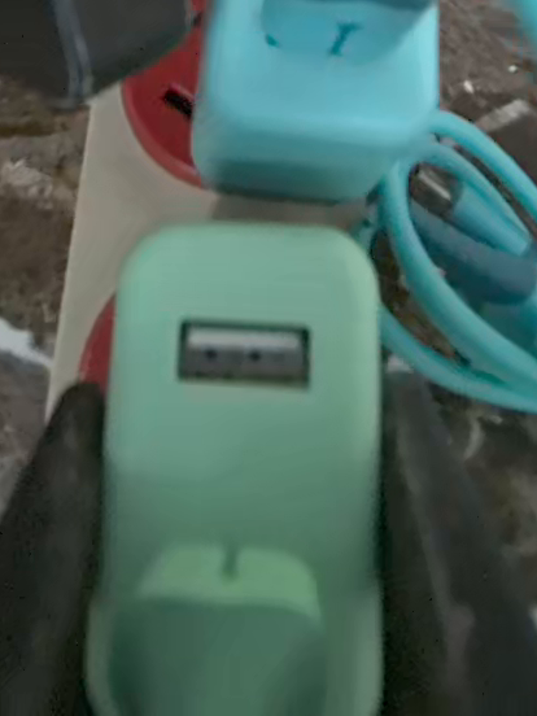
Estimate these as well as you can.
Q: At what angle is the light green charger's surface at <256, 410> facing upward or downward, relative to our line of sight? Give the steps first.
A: Normal (right, down, forward): x=0.04, y=0.15, z=-0.99
Result: Down by 11 degrees.
